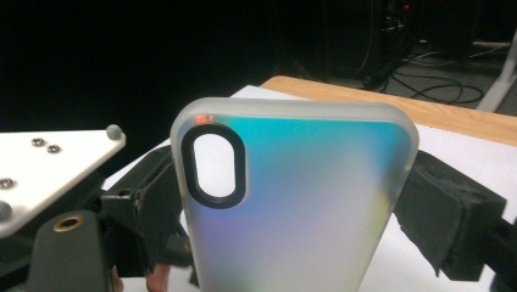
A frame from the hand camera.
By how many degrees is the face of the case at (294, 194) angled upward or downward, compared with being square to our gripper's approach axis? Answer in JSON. {"direction": "down", "degrees": 11}
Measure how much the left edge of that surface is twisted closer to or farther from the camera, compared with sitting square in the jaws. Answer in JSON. {"direction": "farther", "degrees": 1}
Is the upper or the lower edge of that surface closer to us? the upper edge
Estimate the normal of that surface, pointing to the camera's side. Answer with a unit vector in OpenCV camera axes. (-0.01, 0.49, -0.87)
